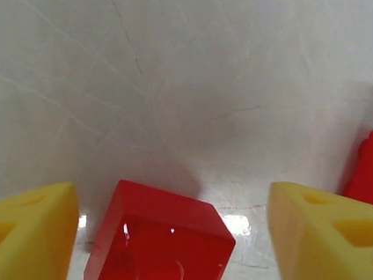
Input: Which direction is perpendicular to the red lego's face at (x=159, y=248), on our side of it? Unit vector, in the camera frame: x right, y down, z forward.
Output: (0.21, 0.26, -0.94)
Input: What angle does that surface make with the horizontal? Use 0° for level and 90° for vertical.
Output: 4 deg
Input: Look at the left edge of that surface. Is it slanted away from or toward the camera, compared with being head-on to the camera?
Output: Toward the camera
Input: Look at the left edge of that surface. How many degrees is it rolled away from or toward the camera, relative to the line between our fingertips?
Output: 10 deg toward the camera
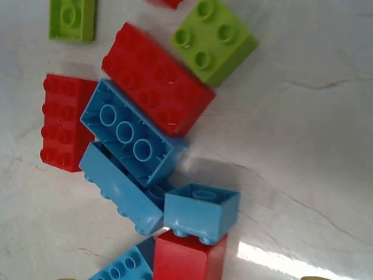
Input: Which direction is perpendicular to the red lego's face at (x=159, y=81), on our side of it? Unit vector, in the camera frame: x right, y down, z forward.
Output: (-0.43, 0.03, -0.90)
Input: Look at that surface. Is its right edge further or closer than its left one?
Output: Closer
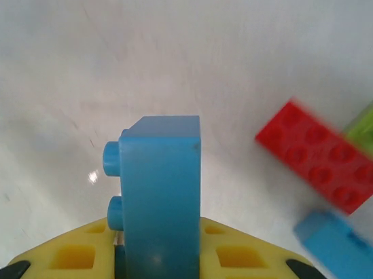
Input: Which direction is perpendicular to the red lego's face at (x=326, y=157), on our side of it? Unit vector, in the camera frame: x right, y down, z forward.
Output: (-0.25, -0.06, -0.97)
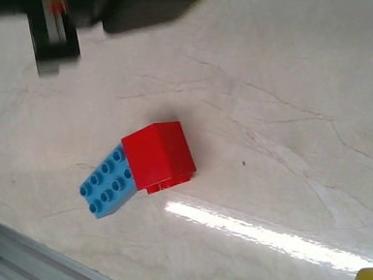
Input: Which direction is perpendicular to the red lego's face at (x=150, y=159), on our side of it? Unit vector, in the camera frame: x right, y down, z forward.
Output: (-0.51, 0.09, -0.85)
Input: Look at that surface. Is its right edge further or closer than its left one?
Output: Closer
